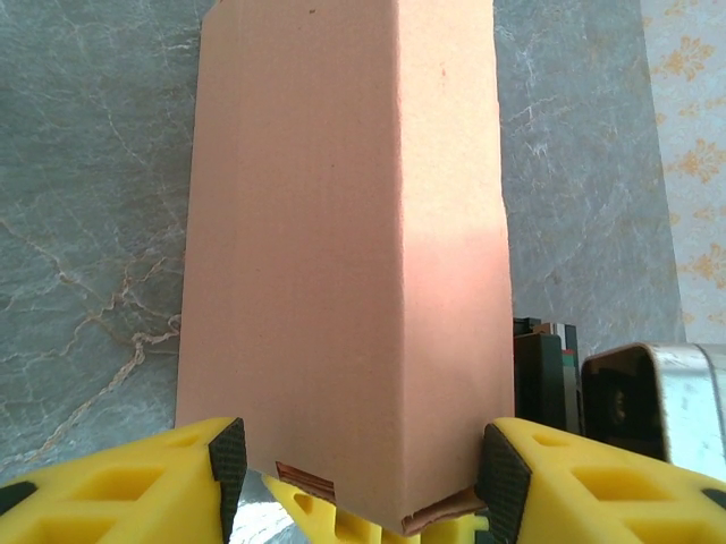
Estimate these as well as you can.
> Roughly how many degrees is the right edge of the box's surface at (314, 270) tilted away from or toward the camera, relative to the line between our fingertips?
45° toward
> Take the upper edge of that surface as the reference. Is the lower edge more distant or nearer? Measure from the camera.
nearer
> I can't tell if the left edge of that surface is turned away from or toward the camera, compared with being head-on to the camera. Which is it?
away
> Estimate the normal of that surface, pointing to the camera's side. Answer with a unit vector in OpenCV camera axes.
[-0.72, -0.09, -0.69]
